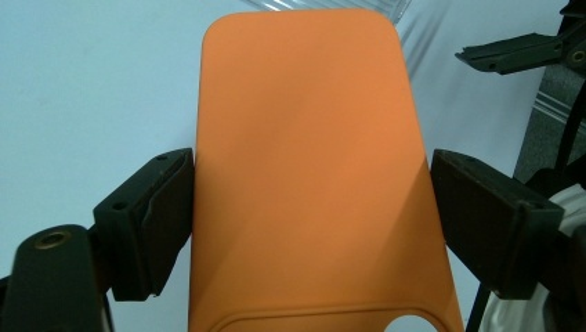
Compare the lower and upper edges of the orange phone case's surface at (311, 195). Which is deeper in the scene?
Upper.
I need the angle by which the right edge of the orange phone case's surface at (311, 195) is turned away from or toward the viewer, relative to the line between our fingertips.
Away by 1 degree.
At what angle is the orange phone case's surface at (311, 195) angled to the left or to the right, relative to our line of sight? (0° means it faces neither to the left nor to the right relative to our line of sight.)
Right by 5 degrees.
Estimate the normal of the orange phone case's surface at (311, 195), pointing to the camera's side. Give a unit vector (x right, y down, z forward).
[0.02, -0.33, -0.94]
